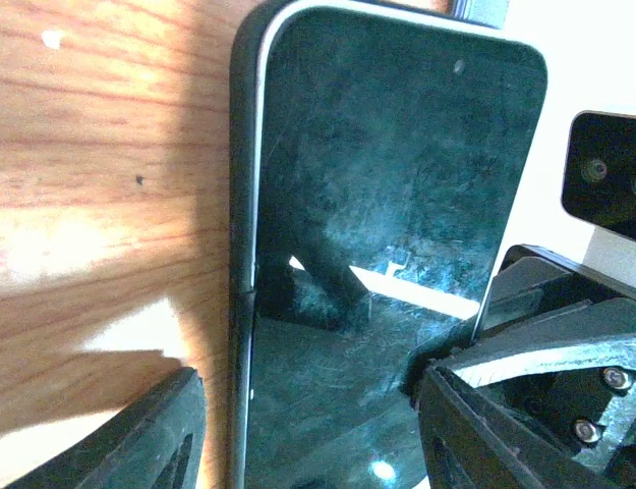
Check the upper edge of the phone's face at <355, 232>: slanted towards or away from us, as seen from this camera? Towards.
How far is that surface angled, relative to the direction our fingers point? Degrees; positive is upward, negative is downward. 1
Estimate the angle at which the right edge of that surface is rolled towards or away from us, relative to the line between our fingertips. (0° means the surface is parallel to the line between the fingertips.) Away by 23°.
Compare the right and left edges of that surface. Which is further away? Right.
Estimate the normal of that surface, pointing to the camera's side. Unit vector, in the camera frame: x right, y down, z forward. (0.40, 0.37, -0.84)
